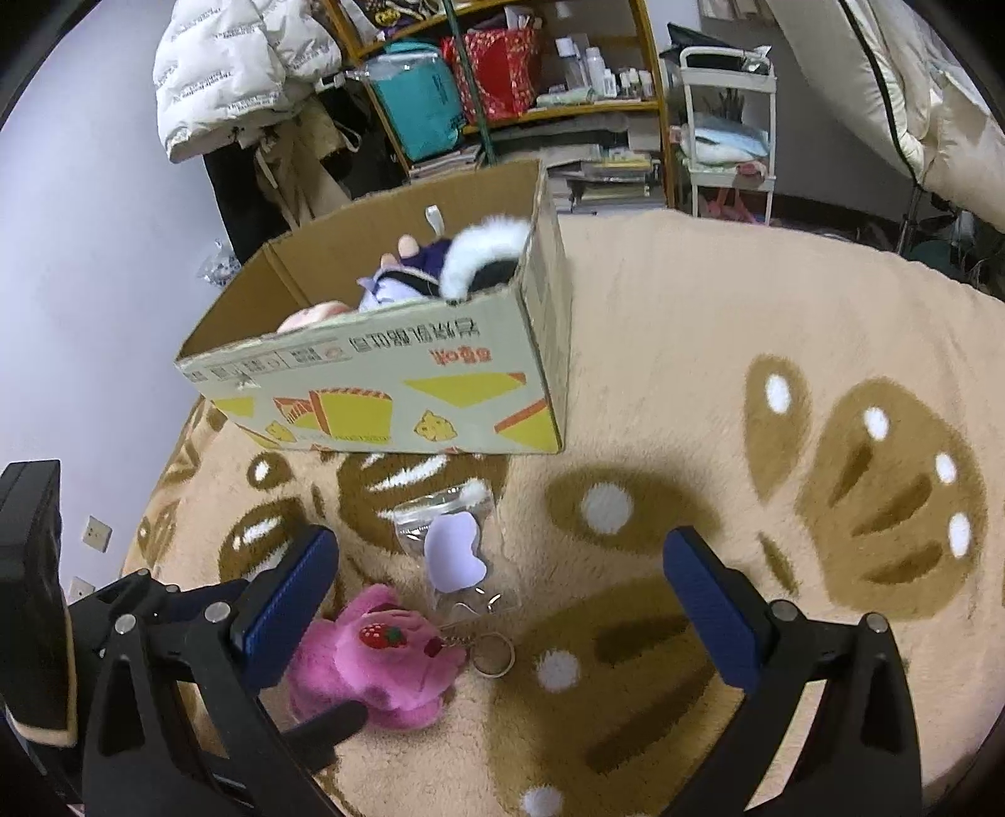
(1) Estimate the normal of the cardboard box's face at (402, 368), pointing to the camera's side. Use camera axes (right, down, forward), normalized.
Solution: x=-0.12, y=0.82, z=-0.55
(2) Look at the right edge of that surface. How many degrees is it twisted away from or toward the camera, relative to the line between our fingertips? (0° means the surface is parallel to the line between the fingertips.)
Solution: 7° toward the camera
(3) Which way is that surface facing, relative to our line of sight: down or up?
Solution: down
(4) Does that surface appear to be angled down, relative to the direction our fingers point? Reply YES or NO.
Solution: YES
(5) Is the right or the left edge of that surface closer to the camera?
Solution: the right edge
